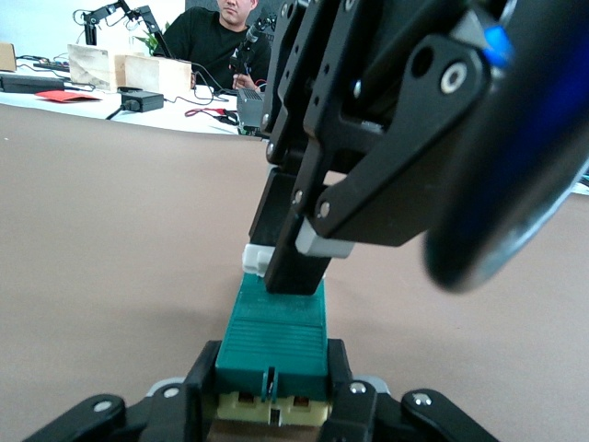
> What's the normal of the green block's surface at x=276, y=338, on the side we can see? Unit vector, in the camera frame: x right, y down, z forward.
(0.08, -0.90, -0.43)
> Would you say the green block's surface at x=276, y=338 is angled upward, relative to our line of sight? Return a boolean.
true
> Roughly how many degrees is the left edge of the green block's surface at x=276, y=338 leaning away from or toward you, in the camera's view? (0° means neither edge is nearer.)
toward by 4 degrees
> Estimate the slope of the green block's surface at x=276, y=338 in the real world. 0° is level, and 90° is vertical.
4 degrees
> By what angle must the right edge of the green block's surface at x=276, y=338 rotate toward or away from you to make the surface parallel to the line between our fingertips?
turn it toward me by 6 degrees
